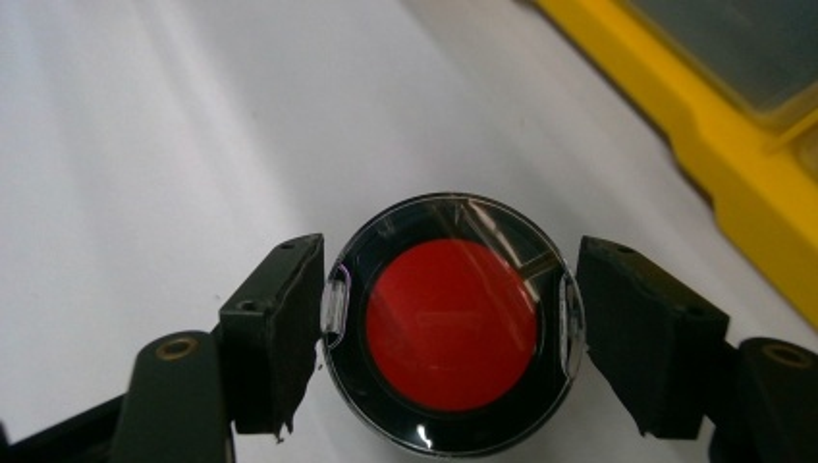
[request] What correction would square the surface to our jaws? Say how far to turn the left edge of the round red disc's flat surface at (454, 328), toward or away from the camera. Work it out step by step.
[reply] Normal (right, down, forward): [-0.05, -0.28, -0.96]
Line between the fingertips: [1.00, 0.01, 0.01]
Result: turn it toward the camera by 4 degrees
